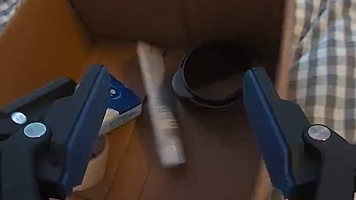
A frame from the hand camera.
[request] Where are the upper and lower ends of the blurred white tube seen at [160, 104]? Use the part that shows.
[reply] [146, 40] and [174, 167]
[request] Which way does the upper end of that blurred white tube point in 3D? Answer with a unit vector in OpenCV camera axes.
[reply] x=-0.22, y=-0.86, z=0.46
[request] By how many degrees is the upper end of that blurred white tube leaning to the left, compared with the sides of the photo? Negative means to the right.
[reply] 12
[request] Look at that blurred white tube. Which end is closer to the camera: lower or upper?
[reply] The lower end.
